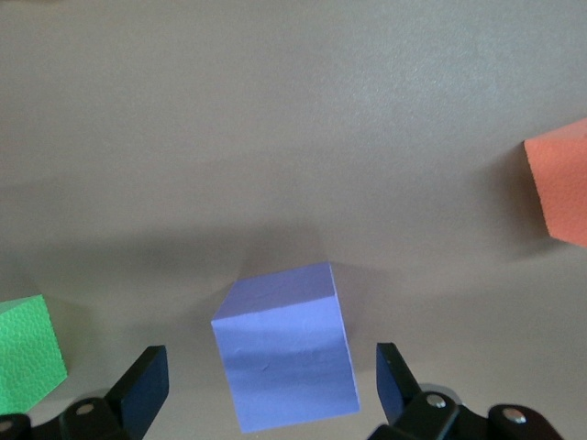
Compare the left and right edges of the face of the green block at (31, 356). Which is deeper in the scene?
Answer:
Right
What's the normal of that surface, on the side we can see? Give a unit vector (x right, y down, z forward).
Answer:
[0.98, -0.16, -0.08]
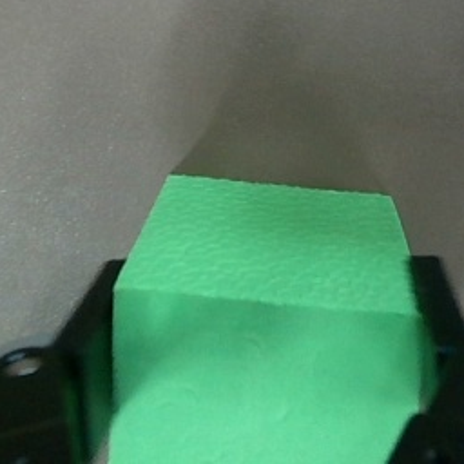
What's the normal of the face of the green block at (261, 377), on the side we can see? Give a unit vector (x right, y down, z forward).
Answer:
[-0.08, 0.36, -0.93]
